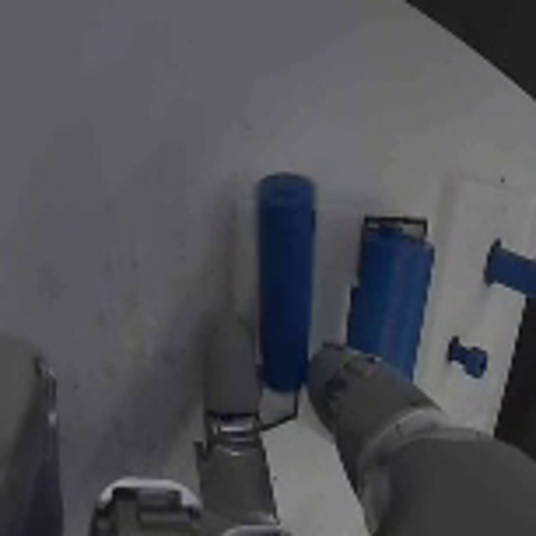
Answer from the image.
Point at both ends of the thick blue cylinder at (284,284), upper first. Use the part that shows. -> (287,176) and (282,390)
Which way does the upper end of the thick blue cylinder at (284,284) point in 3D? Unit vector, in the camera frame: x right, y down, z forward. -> (0.01, -0.93, -0.36)
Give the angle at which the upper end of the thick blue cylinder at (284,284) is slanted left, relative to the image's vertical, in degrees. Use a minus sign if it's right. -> -1
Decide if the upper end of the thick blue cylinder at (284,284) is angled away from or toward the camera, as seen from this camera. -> Toward
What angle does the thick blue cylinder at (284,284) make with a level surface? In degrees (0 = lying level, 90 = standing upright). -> 6 degrees
